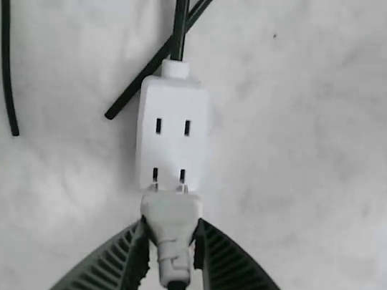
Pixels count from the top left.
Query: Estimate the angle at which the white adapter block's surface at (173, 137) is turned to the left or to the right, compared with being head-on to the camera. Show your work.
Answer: Normal (right, down, forward): [0.16, 0.20, -0.97]
Result: 6 degrees right.
